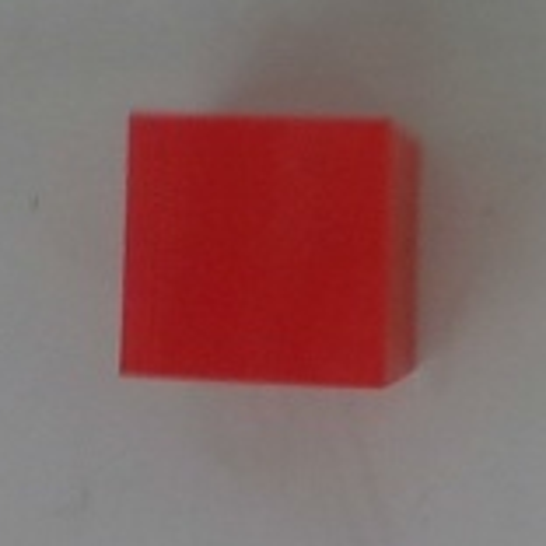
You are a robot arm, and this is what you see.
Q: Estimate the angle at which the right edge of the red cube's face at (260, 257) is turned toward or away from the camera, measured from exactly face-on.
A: toward by 10 degrees
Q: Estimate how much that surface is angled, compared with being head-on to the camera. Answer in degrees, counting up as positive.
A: 2
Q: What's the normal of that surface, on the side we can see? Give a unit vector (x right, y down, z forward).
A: [-0.17, -0.02, -0.99]
